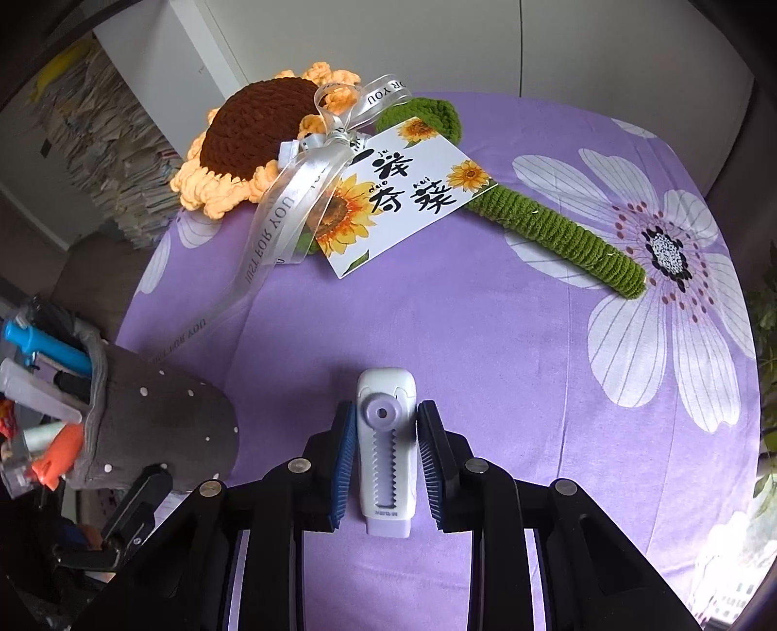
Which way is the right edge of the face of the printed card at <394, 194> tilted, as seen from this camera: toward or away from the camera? toward
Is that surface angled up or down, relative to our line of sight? up
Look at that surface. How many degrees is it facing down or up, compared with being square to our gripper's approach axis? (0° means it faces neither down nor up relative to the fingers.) 27° up
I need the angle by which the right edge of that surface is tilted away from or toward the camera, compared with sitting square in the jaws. 12° toward
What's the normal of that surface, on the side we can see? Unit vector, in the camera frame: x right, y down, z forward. [-0.20, -0.26, -0.95]
